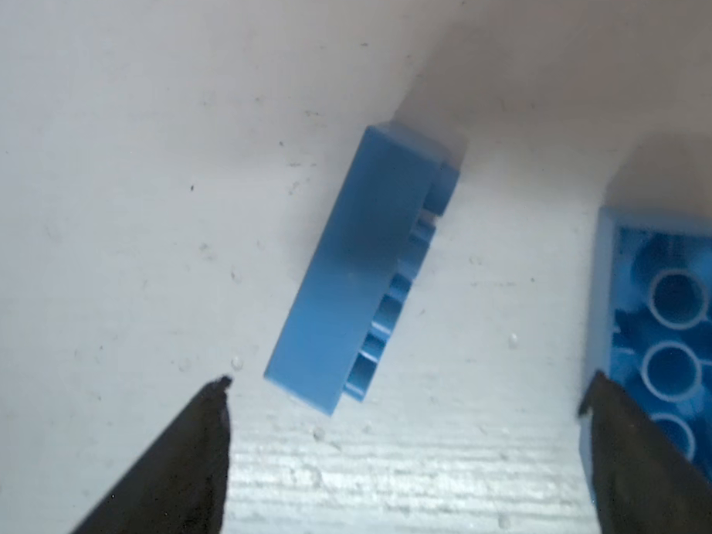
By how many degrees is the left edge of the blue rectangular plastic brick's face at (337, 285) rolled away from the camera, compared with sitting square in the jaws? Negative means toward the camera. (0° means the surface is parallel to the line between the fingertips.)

9

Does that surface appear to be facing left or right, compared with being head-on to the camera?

Left.

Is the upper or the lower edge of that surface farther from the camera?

The lower edge.

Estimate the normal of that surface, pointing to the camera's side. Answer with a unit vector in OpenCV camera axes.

[-0.25, 0.28, -0.93]

